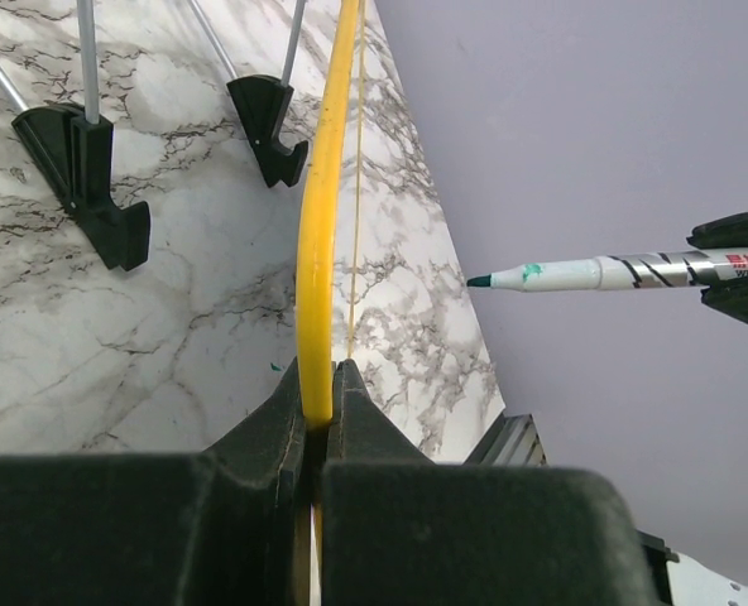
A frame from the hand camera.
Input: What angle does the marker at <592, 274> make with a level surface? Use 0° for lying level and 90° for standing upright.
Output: 65 deg
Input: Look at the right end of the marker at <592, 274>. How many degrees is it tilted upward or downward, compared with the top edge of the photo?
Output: up by 3 deg
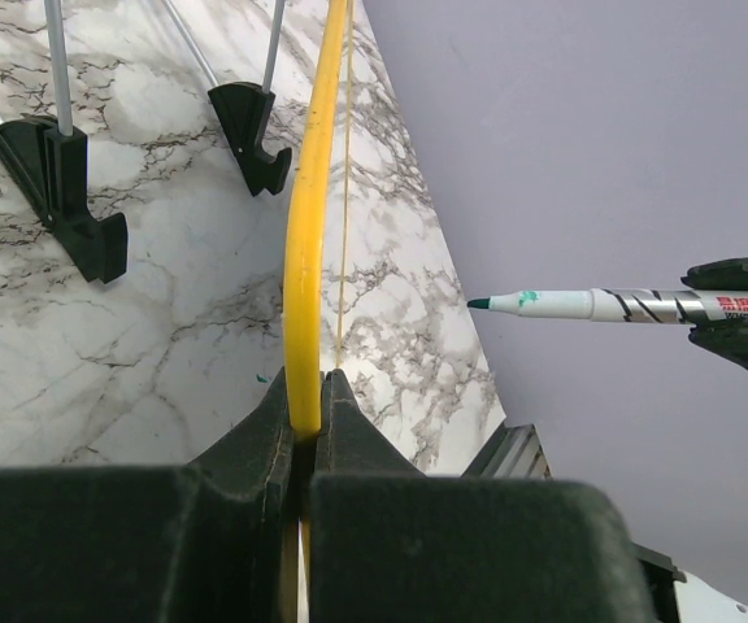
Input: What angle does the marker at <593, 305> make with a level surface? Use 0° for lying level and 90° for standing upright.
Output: 65 deg
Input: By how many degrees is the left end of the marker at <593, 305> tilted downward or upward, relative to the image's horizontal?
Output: up by 1 deg
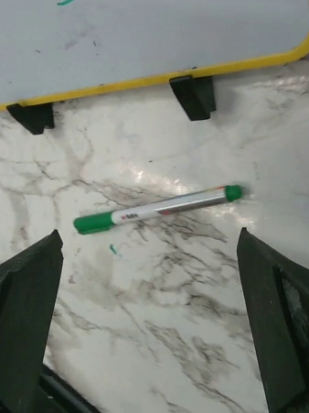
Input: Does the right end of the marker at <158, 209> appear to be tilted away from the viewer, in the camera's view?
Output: no
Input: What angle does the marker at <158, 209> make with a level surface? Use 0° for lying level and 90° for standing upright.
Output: 3 deg
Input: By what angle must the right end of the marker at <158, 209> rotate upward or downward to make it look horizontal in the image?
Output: turn it down by 12 deg
